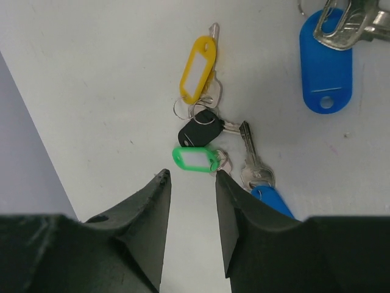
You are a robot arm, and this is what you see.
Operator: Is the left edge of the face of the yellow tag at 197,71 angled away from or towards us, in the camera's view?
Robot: Away.
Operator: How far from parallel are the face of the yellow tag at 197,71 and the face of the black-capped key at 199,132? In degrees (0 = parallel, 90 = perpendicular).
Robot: 13°.
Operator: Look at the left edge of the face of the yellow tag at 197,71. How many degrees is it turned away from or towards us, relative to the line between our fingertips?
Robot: Away by 45°.
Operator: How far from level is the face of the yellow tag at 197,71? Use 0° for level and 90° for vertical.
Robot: 8°.
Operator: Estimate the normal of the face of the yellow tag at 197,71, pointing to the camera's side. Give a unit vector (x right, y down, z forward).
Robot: x=-0.71, y=0.24, z=-0.66
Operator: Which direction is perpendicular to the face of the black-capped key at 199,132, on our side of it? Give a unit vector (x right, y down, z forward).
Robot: x=-0.60, y=0.43, z=-0.68
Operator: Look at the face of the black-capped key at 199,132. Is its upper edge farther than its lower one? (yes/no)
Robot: No.
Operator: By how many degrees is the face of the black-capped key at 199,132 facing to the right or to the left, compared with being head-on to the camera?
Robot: Left by 39°.
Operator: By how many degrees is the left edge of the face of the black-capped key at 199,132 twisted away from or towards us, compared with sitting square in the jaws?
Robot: Away by 37°.
